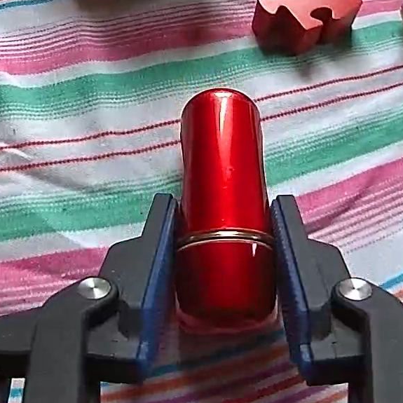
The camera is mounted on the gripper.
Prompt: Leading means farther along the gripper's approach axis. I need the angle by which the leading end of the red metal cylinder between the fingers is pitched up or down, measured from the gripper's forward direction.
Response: Up by 36°

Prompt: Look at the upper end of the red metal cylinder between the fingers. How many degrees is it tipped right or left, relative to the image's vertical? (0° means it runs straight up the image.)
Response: Left by 1°

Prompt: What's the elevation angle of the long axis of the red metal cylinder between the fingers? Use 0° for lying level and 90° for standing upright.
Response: 3°

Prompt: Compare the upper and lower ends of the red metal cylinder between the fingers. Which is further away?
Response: The upper end

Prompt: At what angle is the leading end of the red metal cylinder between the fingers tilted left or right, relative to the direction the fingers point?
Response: 0°

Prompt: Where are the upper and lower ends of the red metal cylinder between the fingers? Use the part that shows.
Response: x=223, y=87 and x=226, y=333

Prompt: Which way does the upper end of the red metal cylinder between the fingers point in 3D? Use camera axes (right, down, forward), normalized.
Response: [0.02, -0.91, 0.41]

